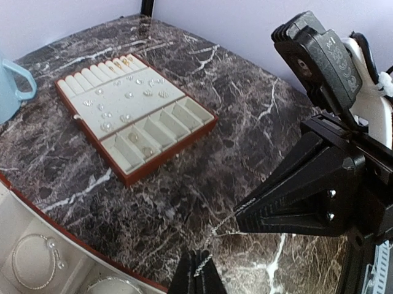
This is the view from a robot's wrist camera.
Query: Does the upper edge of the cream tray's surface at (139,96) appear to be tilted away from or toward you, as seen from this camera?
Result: Away
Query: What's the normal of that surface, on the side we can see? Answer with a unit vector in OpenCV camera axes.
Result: x=0.25, y=-0.59, z=-0.77
